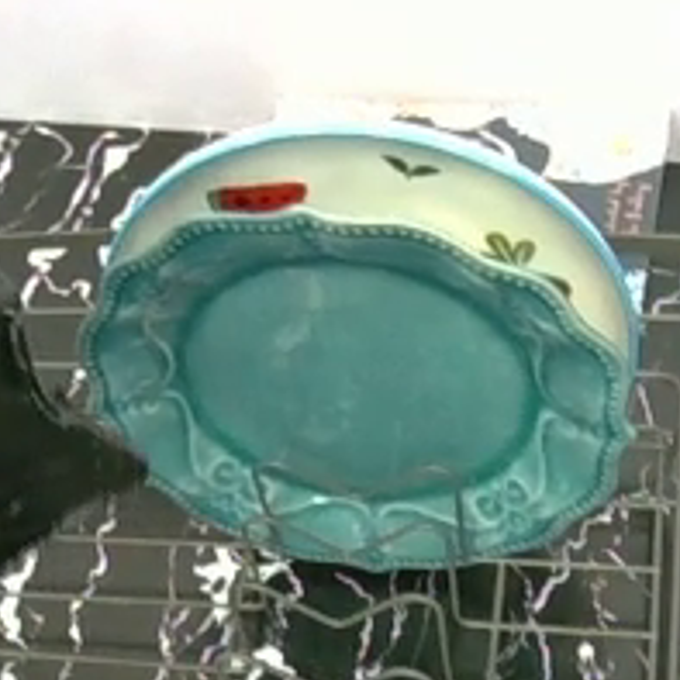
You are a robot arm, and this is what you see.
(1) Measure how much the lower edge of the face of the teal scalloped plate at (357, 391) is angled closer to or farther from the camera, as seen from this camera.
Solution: 47 degrees farther from the camera
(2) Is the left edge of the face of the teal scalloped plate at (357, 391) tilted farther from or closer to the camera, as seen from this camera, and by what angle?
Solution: 13 degrees farther from the camera
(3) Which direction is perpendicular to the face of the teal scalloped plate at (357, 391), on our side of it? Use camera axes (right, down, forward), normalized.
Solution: (-0.16, 0.70, -0.70)
